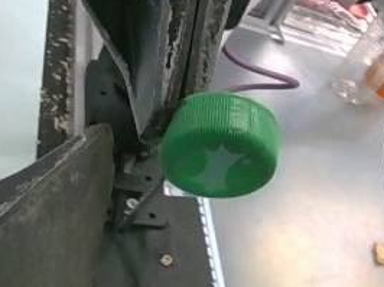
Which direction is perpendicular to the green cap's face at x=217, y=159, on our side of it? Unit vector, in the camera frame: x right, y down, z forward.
x=-0.05, y=0.66, z=-0.75
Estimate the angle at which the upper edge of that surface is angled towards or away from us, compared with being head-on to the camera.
43° towards us
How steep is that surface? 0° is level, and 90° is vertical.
87°
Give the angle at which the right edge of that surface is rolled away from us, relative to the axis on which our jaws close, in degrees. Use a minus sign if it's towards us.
2
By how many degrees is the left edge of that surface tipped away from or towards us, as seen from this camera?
1° away from us
